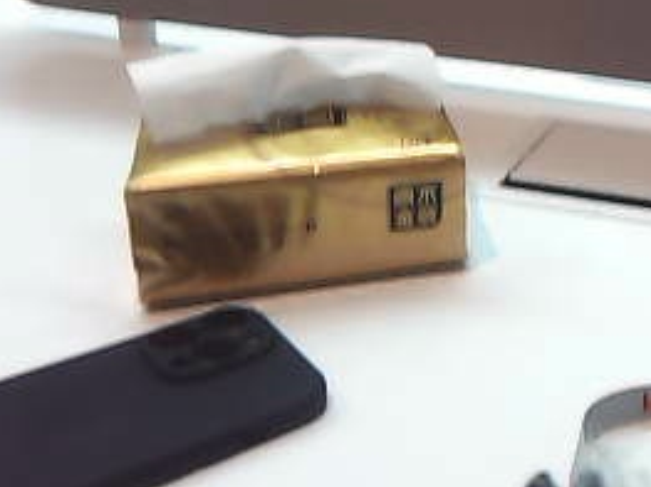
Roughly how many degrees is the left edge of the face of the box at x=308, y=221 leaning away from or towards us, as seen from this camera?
Towards us by 4 degrees

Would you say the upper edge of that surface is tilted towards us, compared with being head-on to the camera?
Yep

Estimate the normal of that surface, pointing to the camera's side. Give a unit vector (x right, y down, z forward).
[0.07, 0.47, -0.88]

